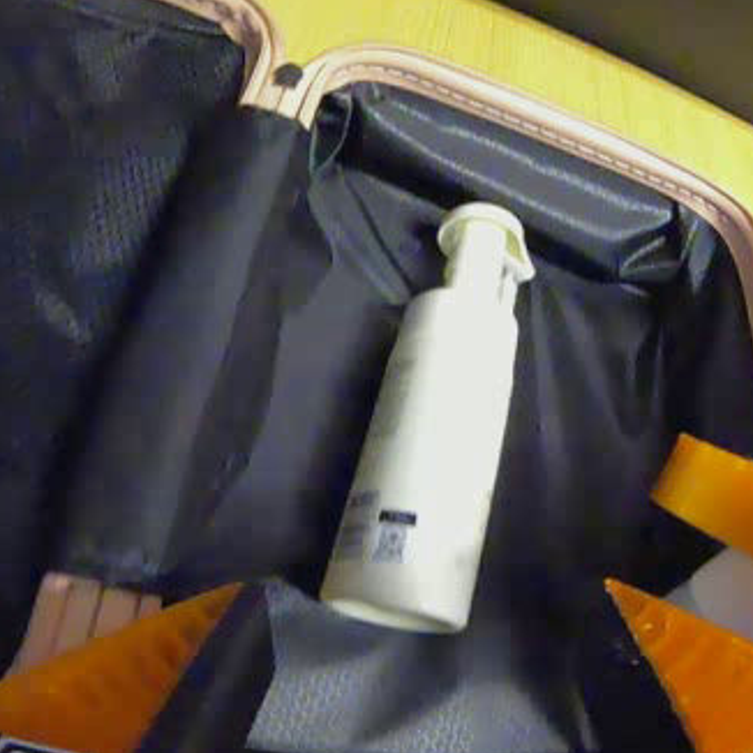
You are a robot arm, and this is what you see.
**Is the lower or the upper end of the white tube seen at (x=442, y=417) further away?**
Upper.

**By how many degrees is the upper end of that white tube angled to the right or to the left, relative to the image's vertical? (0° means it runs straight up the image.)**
Right by 15°.

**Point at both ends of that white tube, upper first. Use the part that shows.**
(x=498, y=207) and (x=383, y=625)

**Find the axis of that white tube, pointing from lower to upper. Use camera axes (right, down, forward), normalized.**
(0.26, -0.84, 0.48)

